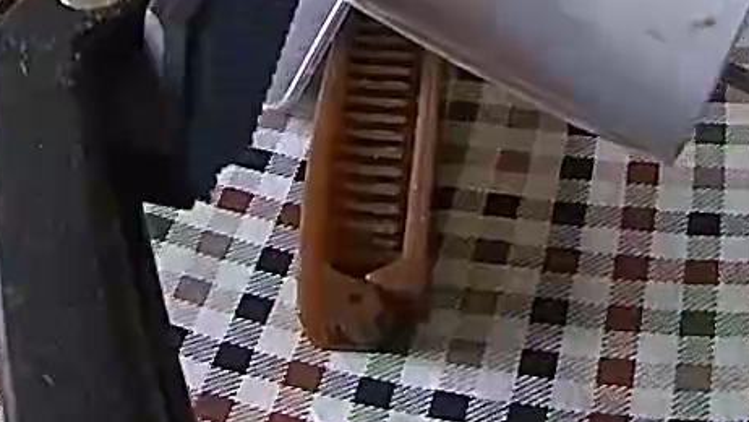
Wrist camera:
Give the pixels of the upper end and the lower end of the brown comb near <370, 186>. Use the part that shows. <389, 16> and <354, 353>
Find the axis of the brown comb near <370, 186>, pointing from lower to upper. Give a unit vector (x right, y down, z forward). x=0.10, y=-0.84, z=0.54
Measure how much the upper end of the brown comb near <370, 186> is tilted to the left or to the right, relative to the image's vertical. to the right by 6 degrees
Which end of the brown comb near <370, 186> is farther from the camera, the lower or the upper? the upper end
